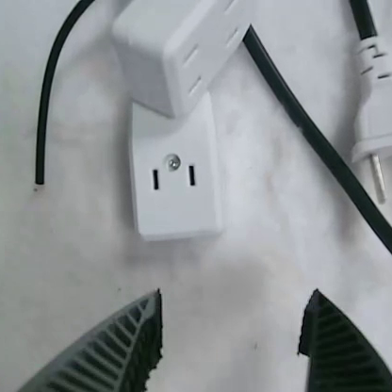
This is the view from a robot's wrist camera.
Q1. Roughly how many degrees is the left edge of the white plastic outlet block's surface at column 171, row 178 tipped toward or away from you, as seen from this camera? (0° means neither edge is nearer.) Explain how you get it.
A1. Normal (right, down, forward): [-0.18, -0.05, -0.98]
Result: 14 degrees away from me

